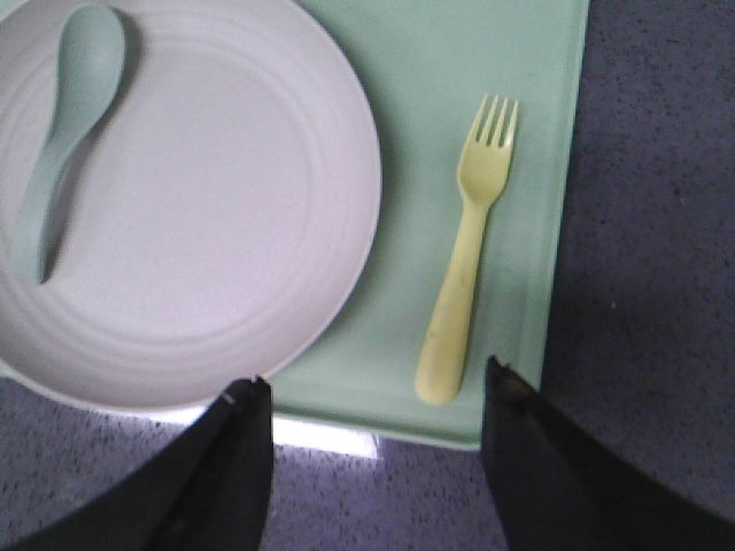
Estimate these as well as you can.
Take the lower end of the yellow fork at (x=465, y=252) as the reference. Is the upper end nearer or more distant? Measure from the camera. More distant.
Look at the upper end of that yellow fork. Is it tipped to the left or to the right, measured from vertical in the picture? To the right.
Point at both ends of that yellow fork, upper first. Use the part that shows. (x=499, y=96) and (x=433, y=404)
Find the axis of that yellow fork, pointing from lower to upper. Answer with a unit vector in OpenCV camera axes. (0.22, -0.97, 0.08)
